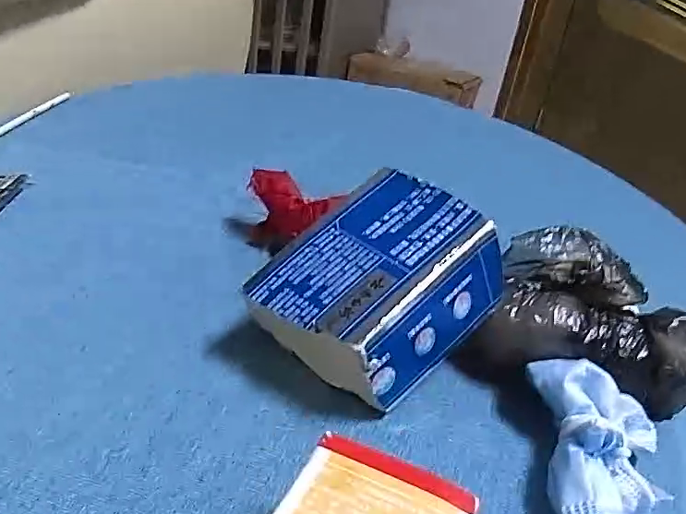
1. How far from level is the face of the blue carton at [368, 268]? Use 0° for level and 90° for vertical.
24°
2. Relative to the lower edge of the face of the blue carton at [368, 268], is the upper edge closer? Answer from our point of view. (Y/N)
N
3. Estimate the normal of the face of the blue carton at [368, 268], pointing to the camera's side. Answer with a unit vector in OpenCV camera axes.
[-0.12, -0.66, -0.75]
